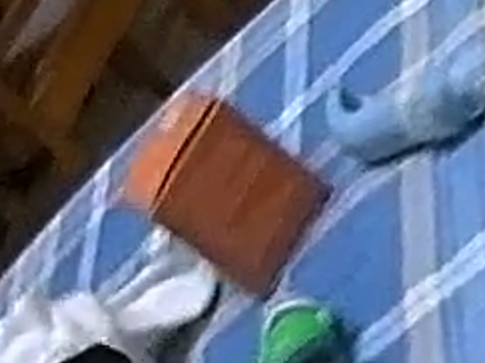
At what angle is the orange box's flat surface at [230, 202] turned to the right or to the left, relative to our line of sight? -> right by 17°
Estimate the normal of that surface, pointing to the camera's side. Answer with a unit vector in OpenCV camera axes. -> (0.30, 0.15, -0.94)
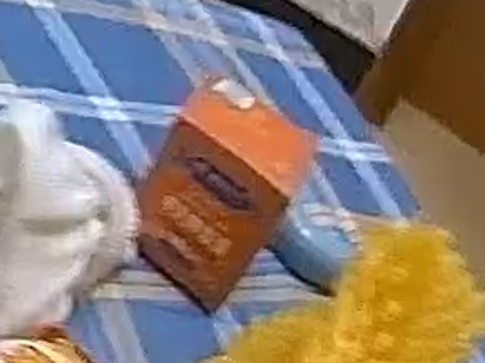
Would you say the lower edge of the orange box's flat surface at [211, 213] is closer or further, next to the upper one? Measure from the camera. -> further
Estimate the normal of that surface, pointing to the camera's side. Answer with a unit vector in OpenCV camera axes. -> (-0.22, 0.36, -0.91)
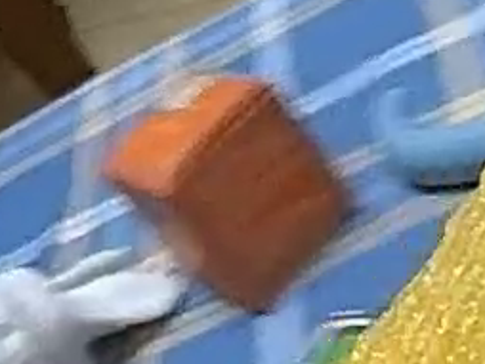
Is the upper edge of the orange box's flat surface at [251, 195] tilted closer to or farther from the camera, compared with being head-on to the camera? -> closer
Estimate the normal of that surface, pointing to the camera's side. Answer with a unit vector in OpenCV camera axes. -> (0.48, 0.18, -0.86)
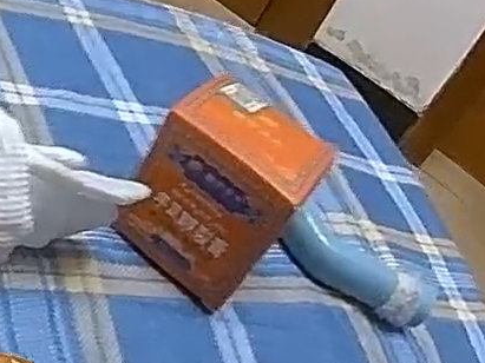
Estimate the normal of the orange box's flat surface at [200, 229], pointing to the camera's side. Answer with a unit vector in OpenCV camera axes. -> (-0.32, 0.34, -0.88)
